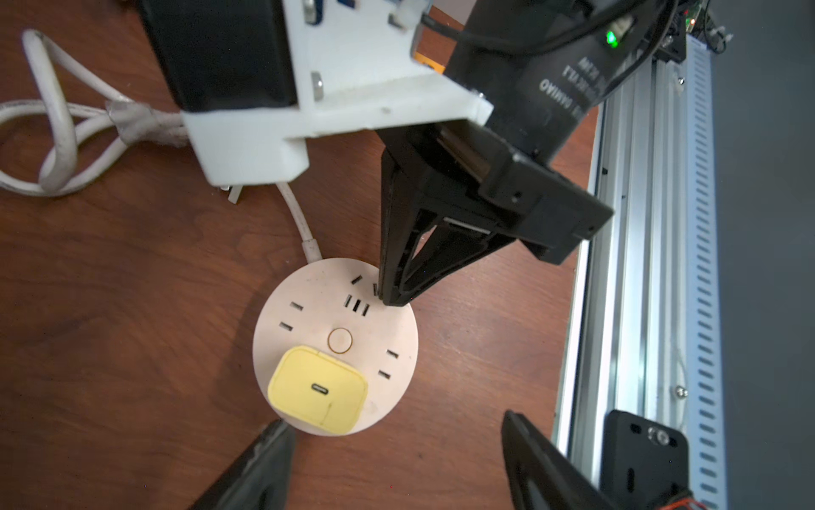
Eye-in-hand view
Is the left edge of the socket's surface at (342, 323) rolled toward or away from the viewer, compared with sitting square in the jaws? Toward the viewer
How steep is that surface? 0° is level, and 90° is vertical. 3°
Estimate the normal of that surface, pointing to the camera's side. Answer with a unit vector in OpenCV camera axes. (0.26, -0.27, -0.93)
